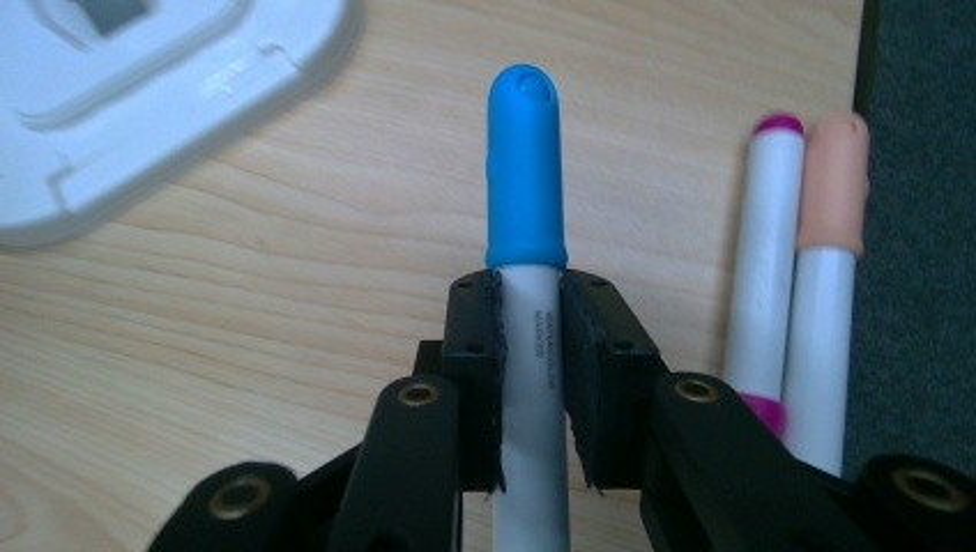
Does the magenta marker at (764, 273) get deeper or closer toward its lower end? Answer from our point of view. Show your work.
Ends: lower (748, 429); upper (779, 113)
Axis, upper to lower (right, down, forward): (-0.24, 0.93, -0.27)
Result: Closer

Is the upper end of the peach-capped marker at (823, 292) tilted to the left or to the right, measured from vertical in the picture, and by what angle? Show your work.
Ends: upper (837, 114); lower (808, 468)
Result: To the right by 5°

